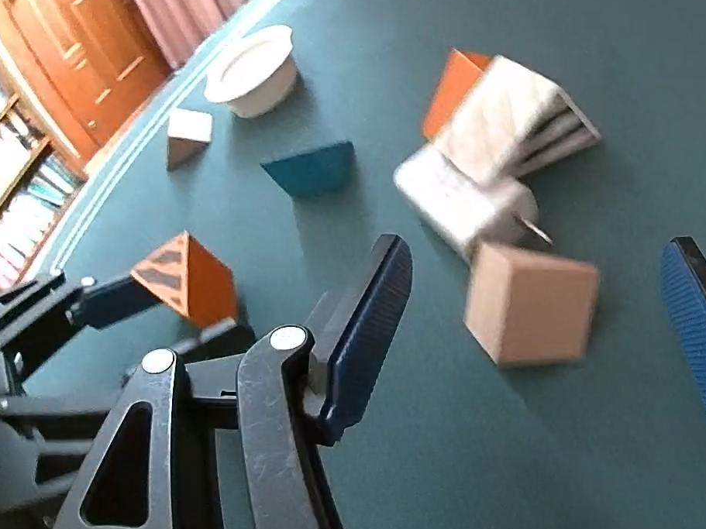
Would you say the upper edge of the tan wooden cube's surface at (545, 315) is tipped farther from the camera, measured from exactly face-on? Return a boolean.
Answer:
false
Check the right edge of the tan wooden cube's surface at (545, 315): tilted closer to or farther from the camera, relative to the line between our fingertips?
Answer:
farther
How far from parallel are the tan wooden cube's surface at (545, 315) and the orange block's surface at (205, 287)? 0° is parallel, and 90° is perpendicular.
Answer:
82°
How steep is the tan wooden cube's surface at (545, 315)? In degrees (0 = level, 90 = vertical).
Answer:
53°
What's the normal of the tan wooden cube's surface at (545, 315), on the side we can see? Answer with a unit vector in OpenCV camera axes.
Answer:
(-0.03, 0.30, -0.95)
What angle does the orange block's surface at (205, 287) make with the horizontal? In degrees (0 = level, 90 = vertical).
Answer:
87°
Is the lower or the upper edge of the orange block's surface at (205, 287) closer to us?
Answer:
lower
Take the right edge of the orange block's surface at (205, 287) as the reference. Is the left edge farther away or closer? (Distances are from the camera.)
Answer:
closer
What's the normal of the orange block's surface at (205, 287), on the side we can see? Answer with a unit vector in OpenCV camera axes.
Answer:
(0.82, -0.48, -0.32)
